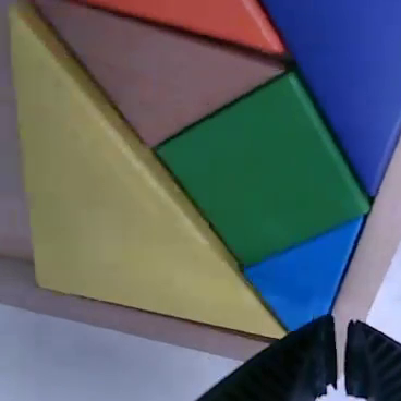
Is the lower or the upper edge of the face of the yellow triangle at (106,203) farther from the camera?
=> Lower.
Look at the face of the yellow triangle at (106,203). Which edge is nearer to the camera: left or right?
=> Right.
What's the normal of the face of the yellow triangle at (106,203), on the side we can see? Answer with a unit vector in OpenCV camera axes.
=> (-0.33, 0.49, -0.81)
